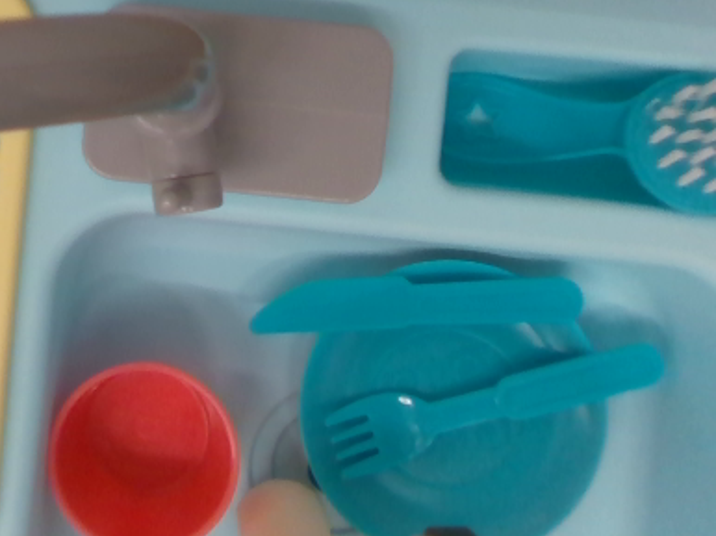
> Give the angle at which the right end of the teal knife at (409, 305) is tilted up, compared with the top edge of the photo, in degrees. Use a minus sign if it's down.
1
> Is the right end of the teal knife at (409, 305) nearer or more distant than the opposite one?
More distant
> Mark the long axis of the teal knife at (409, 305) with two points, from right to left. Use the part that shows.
(582, 301) and (250, 308)
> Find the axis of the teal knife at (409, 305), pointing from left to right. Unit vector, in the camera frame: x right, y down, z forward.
[0.99, -0.04, 0.16]
